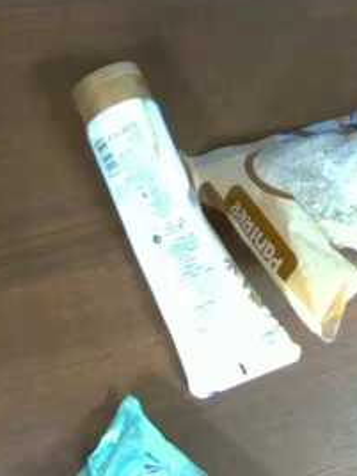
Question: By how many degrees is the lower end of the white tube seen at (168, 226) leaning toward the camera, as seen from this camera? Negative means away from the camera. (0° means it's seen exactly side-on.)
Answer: 4

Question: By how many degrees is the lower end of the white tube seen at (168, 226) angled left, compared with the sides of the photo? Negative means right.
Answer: -24

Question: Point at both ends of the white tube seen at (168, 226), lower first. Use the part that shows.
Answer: (242, 388) and (98, 71)

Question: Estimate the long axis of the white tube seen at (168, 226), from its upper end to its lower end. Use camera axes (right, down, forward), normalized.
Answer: (0.42, 0.91, -0.04)

